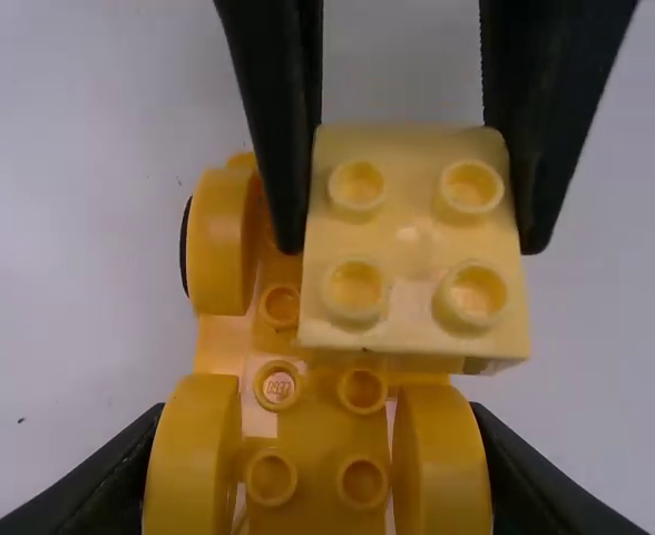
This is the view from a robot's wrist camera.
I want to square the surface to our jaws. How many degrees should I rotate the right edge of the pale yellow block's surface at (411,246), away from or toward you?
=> Turn it 2° away from me.
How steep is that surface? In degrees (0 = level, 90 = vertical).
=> 4°.
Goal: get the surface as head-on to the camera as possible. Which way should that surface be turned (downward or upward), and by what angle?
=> Turn it 21° downward.
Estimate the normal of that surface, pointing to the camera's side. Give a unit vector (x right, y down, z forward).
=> [0.01, -0.31, -0.95]
